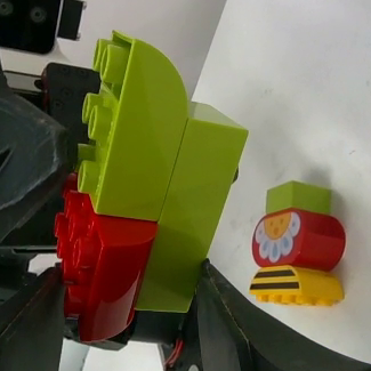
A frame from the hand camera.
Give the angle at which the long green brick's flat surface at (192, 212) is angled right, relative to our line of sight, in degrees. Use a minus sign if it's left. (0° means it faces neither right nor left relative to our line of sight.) 19
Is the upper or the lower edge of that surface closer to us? Upper
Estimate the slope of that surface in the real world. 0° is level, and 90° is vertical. 89 degrees
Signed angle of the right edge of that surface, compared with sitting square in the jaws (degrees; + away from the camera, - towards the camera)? 12
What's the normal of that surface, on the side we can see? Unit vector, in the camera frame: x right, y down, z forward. (0.28, 0.34, -0.90)
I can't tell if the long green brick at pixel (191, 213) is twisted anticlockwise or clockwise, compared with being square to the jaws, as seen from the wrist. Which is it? Clockwise
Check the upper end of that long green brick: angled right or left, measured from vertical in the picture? Right
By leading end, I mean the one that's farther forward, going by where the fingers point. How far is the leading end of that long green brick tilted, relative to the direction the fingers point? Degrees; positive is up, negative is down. 61
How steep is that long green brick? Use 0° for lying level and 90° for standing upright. 3 degrees
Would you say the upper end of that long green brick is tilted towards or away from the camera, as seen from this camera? Towards
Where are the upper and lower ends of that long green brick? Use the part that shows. (220, 109) and (163, 316)
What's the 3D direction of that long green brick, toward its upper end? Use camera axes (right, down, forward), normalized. (0.24, -0.93, -0.28)
